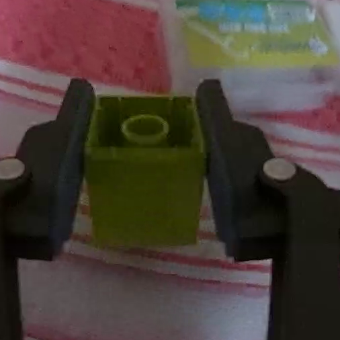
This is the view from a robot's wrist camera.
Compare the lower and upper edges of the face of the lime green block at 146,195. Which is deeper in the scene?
lower
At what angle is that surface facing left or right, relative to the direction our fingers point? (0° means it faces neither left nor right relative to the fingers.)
2° left
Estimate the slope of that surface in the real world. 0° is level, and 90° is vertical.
68°
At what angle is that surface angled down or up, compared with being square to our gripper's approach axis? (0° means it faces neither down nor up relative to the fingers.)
4° down
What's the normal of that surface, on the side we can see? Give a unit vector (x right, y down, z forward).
x=0.04, y=0.71, z=-0.71
